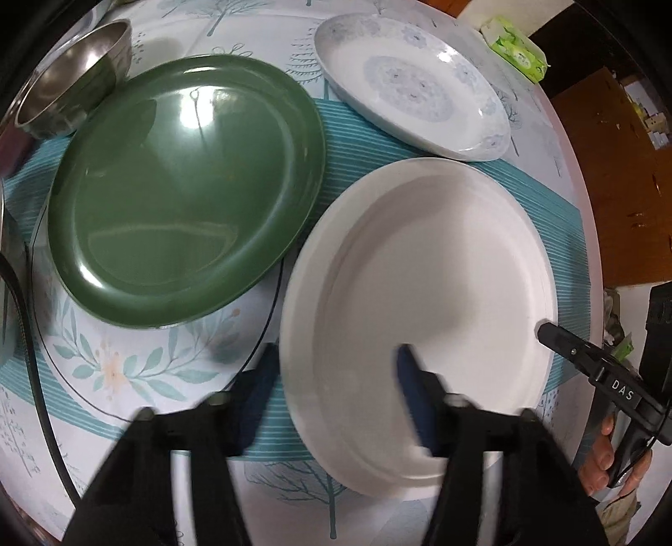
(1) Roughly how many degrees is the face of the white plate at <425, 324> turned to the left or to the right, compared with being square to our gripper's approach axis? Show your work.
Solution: Normal (right, down, forward): x=0.24, y=-0.12, z=-0.96
Fingers: x=-0.02, y=-0.22, z=0.98
Result: To the right by 14°.
